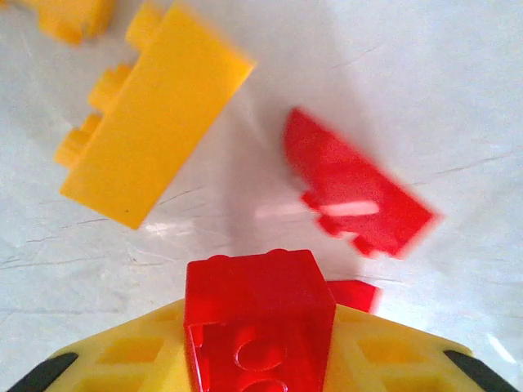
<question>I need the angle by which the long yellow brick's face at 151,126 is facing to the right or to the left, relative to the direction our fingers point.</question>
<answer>11 degrees right</answer>
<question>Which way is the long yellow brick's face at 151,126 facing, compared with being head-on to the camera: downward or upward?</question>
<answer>down</answer>
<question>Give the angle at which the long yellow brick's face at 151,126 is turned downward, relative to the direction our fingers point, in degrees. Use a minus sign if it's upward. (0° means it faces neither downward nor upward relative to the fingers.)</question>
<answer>1</answer>
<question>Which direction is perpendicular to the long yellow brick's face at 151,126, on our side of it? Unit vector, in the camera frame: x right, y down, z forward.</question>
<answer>[0.20, 0.44, -0.88]</answer>
